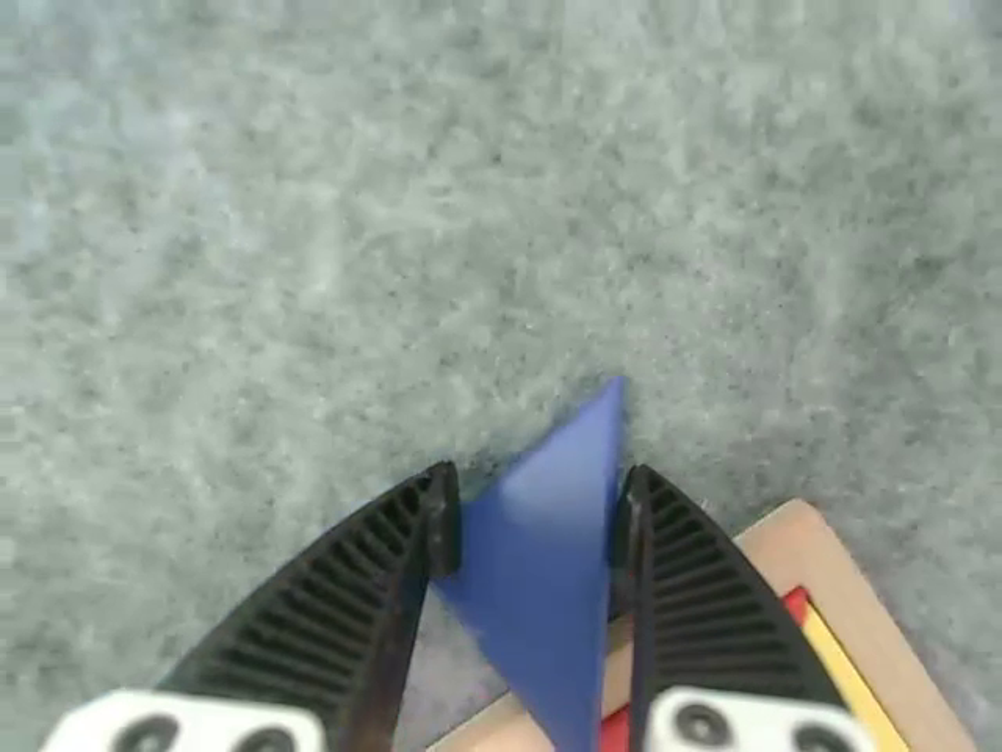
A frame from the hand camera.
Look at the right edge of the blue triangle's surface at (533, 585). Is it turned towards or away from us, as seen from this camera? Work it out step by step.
Normal (right, down, forward): x=-0.18, y=0.07, z=-0.98
Result: towards

